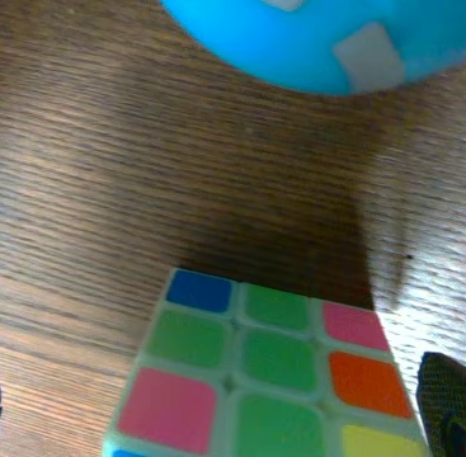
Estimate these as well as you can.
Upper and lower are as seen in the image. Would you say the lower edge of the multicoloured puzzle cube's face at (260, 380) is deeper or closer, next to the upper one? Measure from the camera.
Closer.
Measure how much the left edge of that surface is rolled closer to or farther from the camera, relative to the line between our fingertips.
9 degrees closer.
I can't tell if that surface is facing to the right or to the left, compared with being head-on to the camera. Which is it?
Right.
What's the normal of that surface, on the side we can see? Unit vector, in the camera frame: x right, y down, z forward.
[0.20, -0.90, -0.40]
